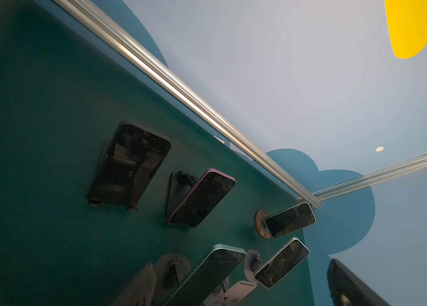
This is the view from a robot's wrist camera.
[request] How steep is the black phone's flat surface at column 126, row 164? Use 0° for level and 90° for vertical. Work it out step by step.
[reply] Normal (right, down, forward): x=0.27, y=0.59, z=-0.76
Up: x=0.63, y=-0.43, z=-0.65
Result: 66 degrees
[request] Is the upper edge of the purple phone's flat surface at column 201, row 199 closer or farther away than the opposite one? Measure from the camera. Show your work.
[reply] Normal (right, down, forward): x=0.19, y=0.59, z=-0.79
Result: Closer
